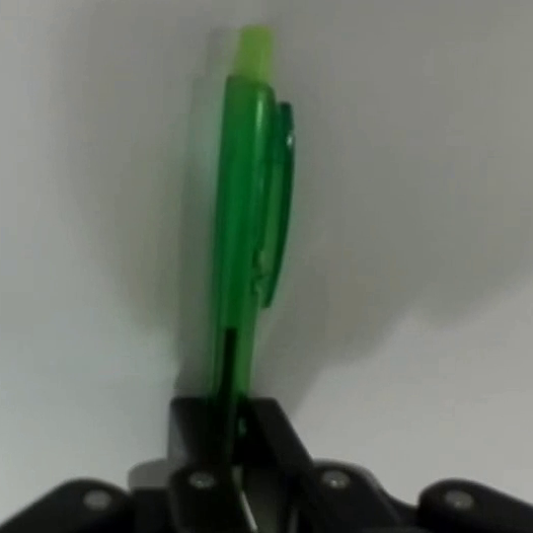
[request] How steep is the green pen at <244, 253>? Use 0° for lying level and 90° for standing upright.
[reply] 2°.
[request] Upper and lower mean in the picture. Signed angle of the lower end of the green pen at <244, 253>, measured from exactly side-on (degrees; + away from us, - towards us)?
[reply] 16
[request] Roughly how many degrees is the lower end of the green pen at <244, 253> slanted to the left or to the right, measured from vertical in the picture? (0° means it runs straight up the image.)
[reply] 6° to the left.
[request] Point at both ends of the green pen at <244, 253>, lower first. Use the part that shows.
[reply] <222, 458> and <268, 26>
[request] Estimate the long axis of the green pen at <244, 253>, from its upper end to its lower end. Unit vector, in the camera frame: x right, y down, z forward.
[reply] [-0.10, 0.96, 0.27]
